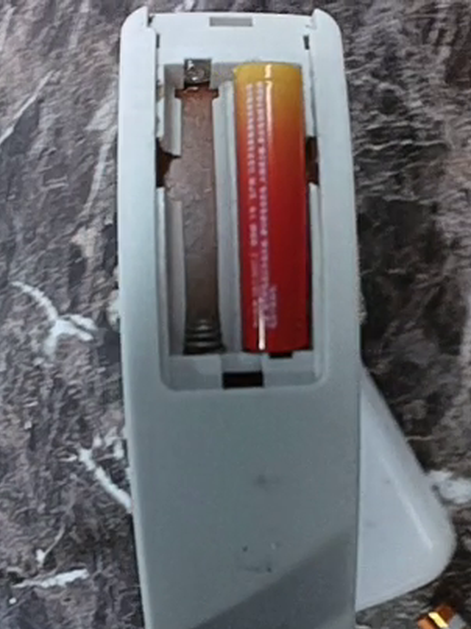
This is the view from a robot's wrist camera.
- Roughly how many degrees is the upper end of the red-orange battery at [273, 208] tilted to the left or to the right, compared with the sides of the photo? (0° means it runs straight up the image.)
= 2 deg left
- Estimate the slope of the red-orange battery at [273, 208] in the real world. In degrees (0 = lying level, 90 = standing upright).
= 3 deg
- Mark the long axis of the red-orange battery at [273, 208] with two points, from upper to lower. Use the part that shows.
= [267, 63] and [277, 353]
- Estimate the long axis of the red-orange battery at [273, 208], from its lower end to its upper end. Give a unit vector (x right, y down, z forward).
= [-0.03, -1.00, -0.03]
